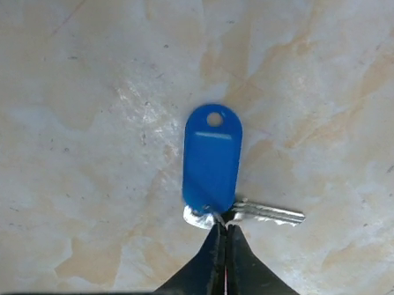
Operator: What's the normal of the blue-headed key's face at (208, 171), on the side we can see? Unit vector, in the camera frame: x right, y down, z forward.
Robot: x=-0.12, y=0.44, z=-0.89
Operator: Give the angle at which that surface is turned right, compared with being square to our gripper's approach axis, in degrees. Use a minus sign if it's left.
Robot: -2
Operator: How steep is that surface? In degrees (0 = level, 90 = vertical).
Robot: 1°
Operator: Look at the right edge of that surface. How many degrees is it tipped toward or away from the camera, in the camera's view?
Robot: toward by 6°
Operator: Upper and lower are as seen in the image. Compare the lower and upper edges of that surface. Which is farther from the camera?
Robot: lower
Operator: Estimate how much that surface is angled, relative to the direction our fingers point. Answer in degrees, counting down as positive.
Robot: -17
